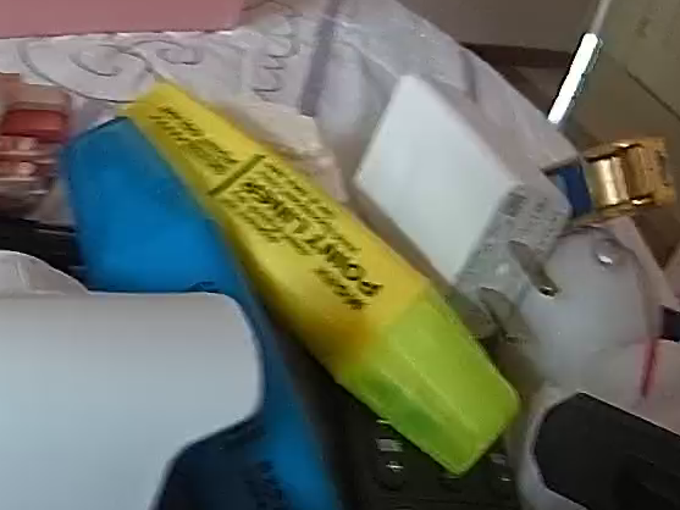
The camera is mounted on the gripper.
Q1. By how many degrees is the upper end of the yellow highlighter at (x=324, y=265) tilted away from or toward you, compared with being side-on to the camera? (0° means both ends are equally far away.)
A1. 18 deg away from me

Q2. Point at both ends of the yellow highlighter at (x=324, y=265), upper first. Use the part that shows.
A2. (x=141, y=95) and (x=489, y=448)

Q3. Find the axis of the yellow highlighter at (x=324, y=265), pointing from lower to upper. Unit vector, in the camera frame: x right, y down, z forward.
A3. (-0.70, -0.66, 0.27)

